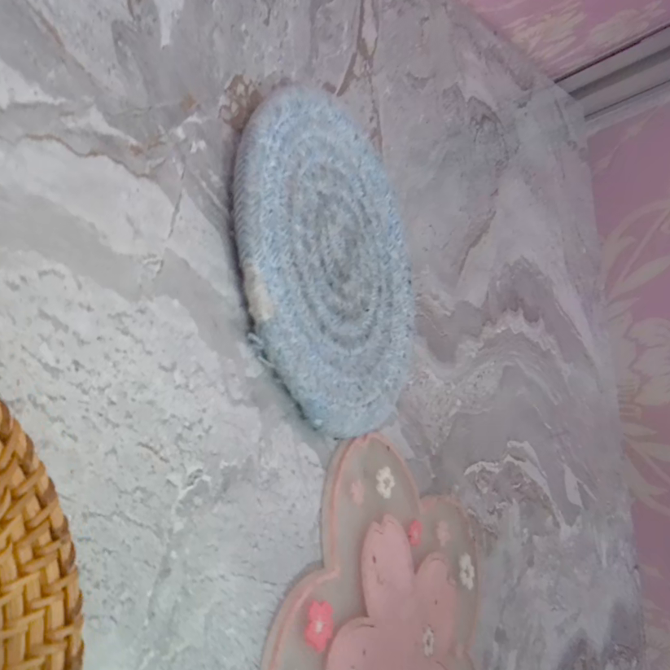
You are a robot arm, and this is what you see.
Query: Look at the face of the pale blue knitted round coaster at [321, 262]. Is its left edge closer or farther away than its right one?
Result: Closer.
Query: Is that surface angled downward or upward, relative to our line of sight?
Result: Up.
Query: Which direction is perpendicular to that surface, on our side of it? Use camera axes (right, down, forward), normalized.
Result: [0.87, -0.22, -0.44]
